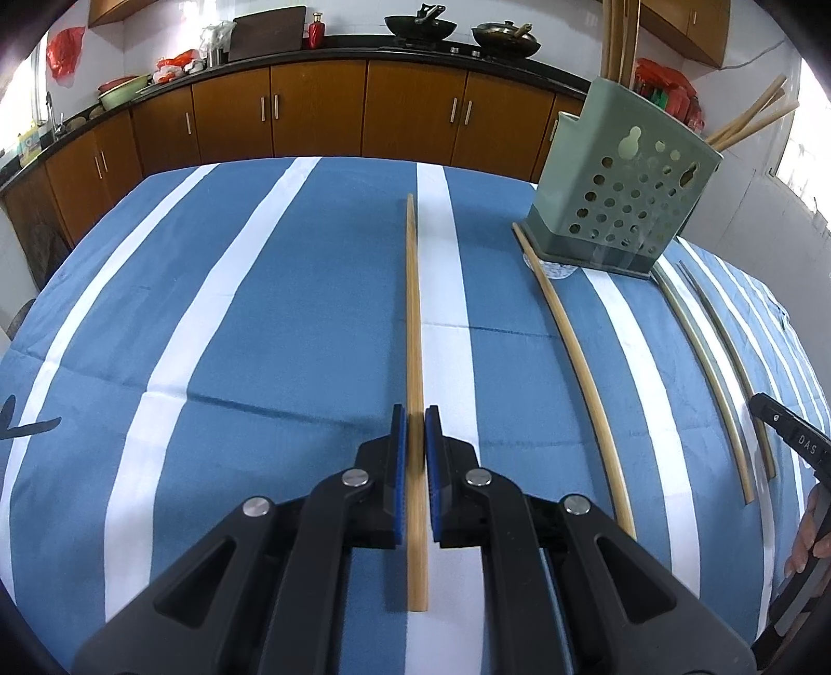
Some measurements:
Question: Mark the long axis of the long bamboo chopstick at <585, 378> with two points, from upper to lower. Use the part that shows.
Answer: <513, 223> and <628, 540>

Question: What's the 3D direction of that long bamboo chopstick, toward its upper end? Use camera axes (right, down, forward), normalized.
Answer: (-0.07, -0.79, 0.61)

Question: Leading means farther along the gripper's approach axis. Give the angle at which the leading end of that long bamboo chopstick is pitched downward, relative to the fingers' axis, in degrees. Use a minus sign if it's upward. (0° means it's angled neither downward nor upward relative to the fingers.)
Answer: -37

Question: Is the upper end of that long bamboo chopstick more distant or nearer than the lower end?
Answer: More distant.

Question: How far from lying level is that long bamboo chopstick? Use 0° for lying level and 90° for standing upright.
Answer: 1°.

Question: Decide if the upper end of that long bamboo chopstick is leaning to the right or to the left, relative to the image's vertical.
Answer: To the left.

